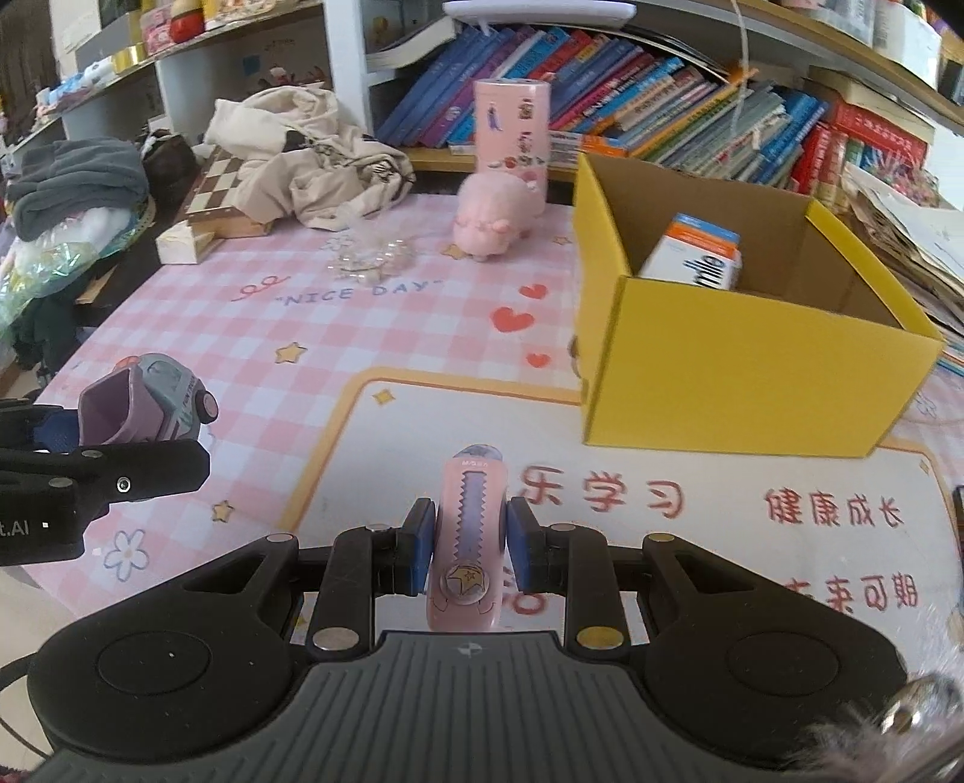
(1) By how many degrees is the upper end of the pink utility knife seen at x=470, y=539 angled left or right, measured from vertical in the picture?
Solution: right by 4 degrees
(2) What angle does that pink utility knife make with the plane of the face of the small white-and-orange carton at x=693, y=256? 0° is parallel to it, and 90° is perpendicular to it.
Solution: 6 degrees
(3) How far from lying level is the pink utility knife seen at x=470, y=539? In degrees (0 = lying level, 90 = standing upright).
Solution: 7 degrees
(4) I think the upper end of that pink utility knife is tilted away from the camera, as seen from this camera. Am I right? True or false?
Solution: true
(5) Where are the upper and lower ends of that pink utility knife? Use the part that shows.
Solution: x=476, y=444 and x=464, y=634
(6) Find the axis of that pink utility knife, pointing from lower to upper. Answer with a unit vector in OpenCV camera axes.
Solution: [0.04, -0.79, 0.61]
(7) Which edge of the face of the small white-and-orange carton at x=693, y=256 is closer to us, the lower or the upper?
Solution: lower
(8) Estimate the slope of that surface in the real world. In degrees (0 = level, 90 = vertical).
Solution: 1 degree
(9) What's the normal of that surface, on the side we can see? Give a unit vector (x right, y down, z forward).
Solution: [-0.01, -0.69, -0.72]
